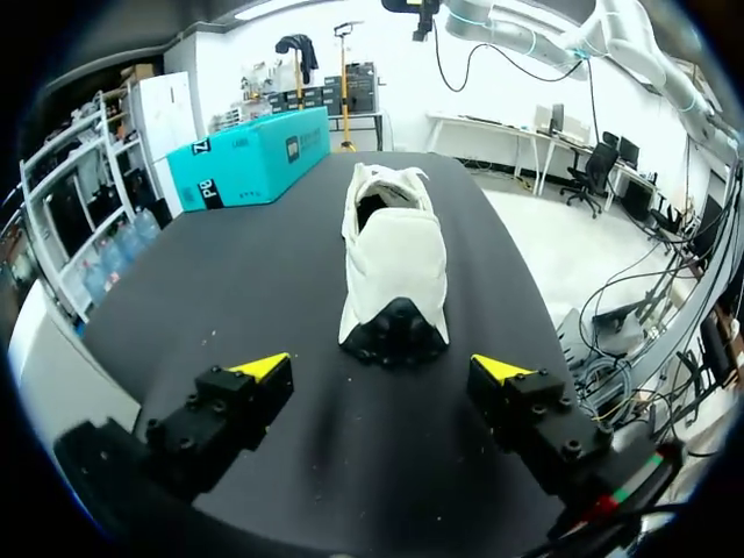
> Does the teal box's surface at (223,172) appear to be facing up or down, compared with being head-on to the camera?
down
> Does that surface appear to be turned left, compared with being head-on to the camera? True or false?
true
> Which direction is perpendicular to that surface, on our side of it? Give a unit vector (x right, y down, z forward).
x=-0.11, y=0.69, z=-0.71
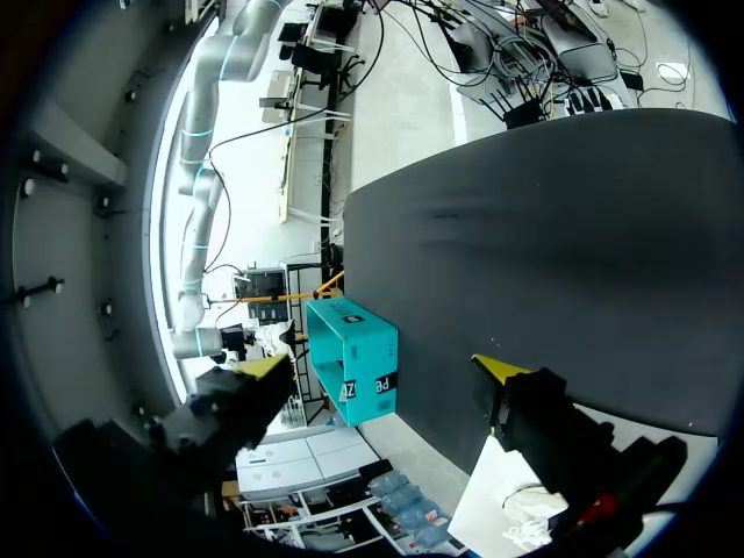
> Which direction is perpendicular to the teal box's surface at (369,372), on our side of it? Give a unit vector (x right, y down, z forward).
x=0.48, y=0.12, z=-0.87
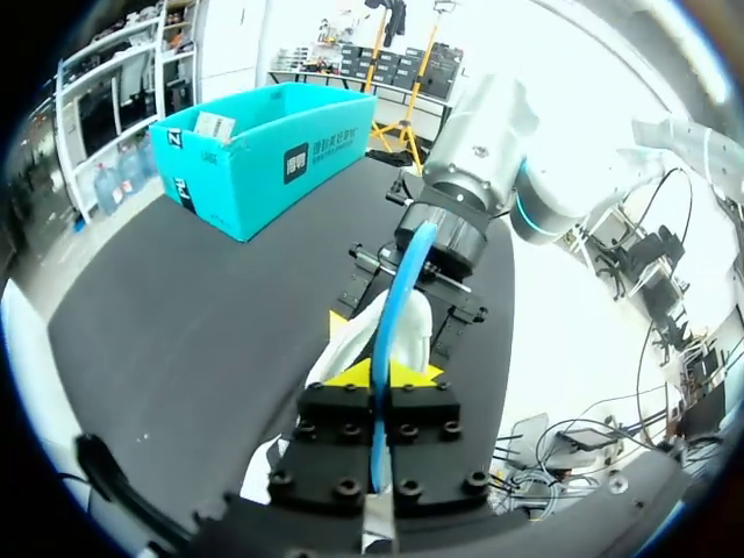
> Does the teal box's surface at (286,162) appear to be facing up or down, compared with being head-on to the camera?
down
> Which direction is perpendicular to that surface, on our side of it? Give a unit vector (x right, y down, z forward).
x=0.89, y=0.44, z=-0.14
